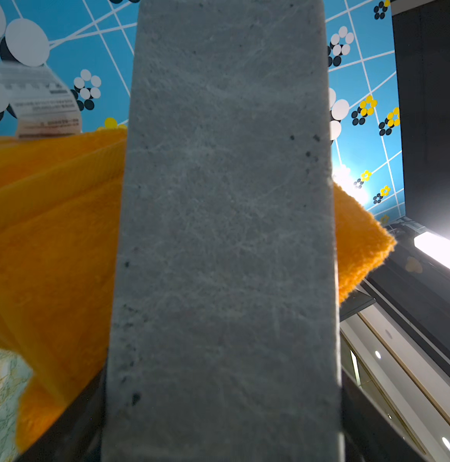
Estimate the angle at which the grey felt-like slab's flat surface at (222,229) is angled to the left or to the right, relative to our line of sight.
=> 0°
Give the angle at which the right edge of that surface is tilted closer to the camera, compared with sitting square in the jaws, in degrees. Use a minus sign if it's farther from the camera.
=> 1
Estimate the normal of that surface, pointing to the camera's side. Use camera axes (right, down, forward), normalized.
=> [0.01, -0.10, -1.00]
